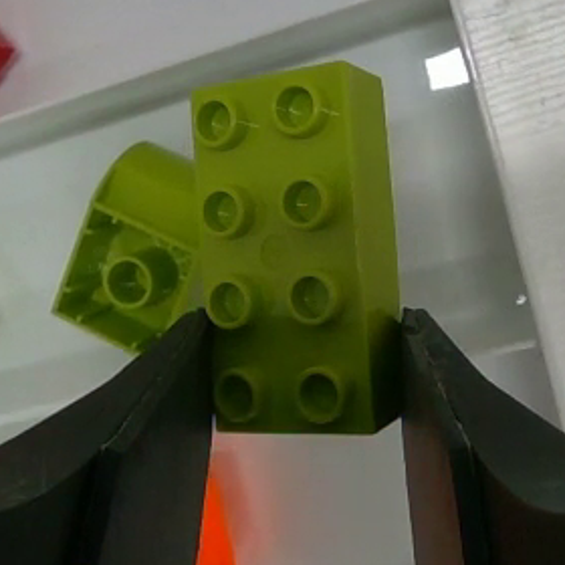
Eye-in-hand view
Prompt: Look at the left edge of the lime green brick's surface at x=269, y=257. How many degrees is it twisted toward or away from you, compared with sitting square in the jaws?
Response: 16° away from me

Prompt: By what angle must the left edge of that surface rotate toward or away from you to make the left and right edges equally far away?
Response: Turn it 22° toward me

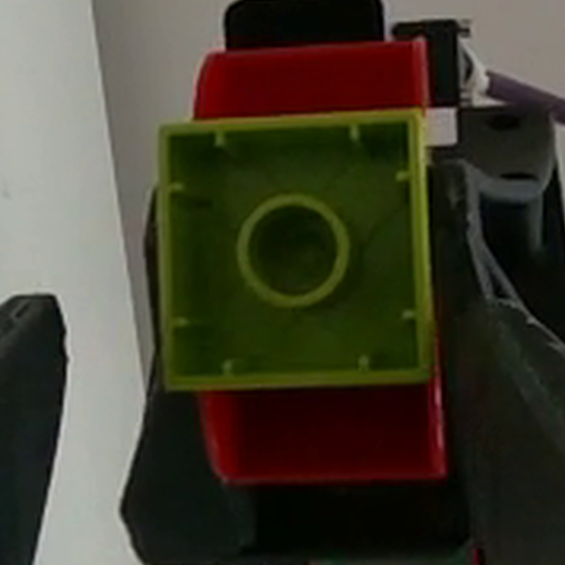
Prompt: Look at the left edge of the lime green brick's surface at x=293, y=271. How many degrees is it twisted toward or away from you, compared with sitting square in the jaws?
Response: 8° away from me

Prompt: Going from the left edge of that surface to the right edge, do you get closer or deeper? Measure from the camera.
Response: Closer

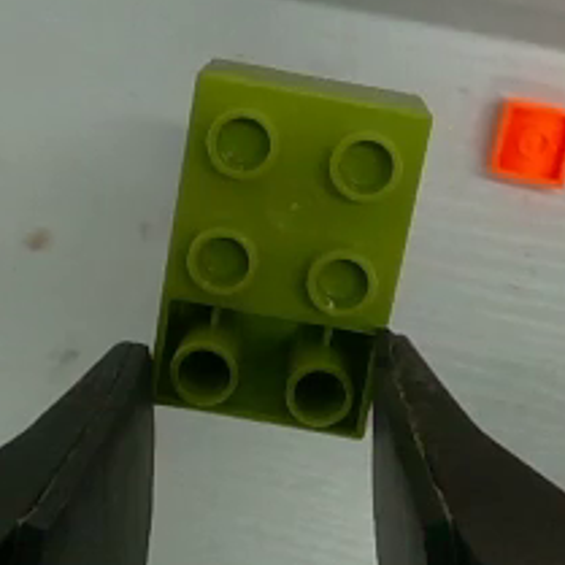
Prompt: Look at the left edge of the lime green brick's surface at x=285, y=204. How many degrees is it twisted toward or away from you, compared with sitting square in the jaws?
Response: 2° away from me

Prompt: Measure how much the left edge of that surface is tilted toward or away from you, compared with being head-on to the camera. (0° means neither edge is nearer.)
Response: 3° away from me

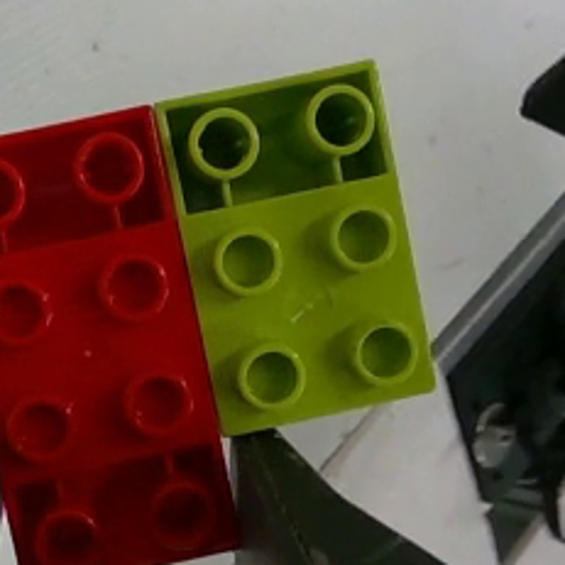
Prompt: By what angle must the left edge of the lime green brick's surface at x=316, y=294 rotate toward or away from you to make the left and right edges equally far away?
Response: Turn it 11° away from me

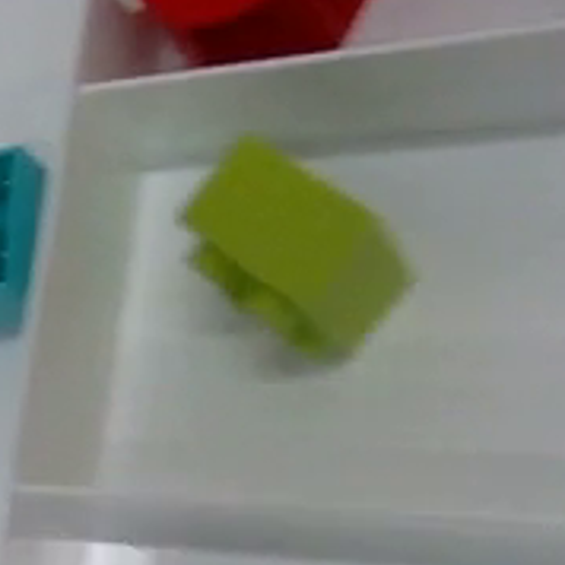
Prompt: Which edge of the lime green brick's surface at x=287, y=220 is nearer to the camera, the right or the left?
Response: The right edge

